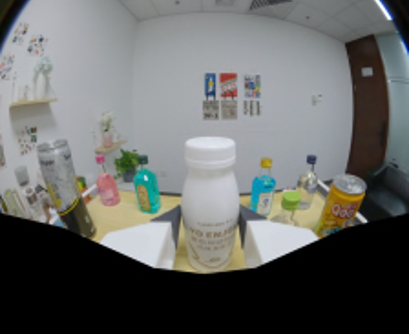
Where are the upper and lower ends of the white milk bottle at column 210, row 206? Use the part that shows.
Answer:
column 210, row 137 and column 208, row 271
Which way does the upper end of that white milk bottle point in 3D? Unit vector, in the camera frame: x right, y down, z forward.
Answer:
(0.00, -0.96, -0.27)
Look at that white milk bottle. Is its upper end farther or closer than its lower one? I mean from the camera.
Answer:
Closer
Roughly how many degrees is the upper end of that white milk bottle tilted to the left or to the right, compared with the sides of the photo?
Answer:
Right by 1°
